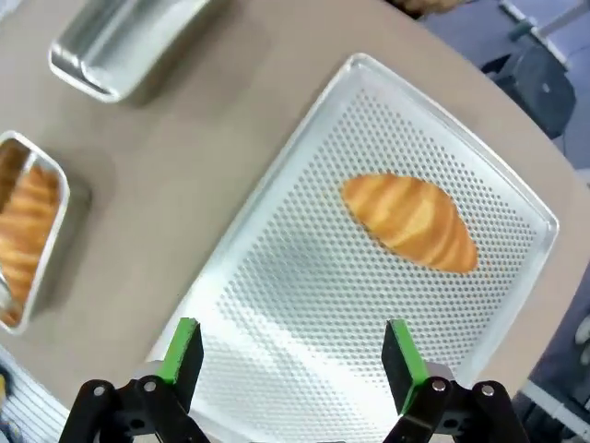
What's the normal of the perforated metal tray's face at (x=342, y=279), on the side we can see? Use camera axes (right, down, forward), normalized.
(0.04, 0.03, -1.00)
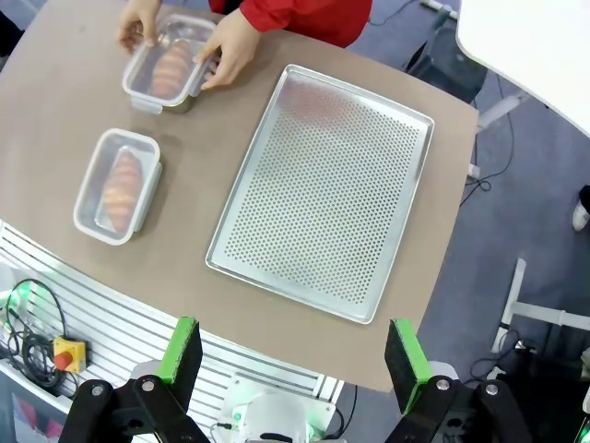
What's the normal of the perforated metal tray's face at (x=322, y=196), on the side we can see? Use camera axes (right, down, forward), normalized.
(0.03, -0.10, -1.00)
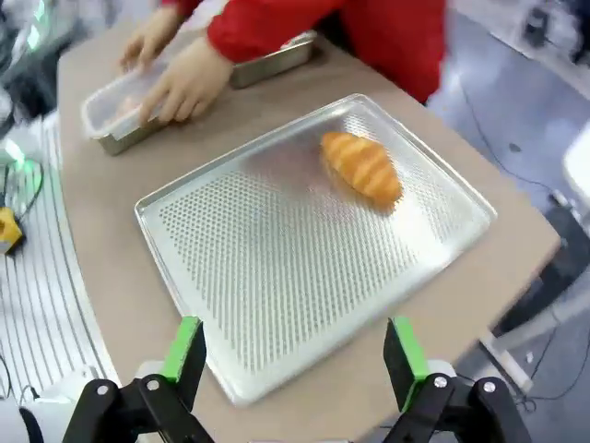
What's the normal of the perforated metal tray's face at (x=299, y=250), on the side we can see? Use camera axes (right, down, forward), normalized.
(-0.05, -0.52, -0.85)
